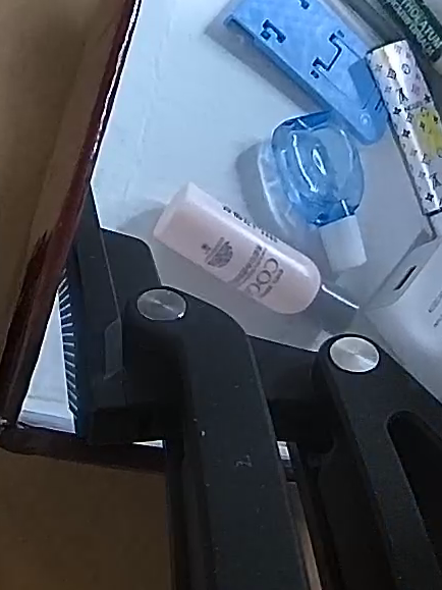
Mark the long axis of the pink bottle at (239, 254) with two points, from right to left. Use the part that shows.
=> (314, 301) and (164, 207)
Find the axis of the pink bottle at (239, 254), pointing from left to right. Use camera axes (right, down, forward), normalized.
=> (0.80, 0.51, 0.30)
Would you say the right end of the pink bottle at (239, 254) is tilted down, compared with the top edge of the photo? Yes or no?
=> Yes
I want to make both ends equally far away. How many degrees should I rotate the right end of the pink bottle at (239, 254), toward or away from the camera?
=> Turn it toward the camera by 17°
